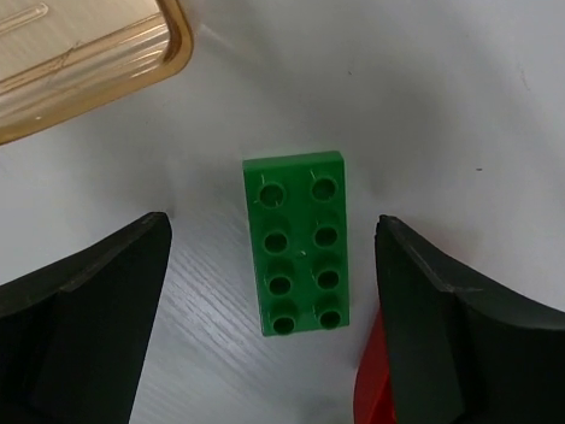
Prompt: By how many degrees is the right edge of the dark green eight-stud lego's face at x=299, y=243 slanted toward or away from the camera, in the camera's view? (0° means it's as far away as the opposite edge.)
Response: Away from the camera by 10 deg.

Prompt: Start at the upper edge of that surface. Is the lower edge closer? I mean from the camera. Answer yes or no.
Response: No.

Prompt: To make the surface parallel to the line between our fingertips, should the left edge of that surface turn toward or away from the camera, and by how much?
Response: Turn it away from the camera by 7 deg.

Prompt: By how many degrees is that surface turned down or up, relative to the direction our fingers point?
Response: Up by 31 deg.

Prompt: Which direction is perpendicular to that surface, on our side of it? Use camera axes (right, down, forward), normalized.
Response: (0.12, 0.40, -0.91)

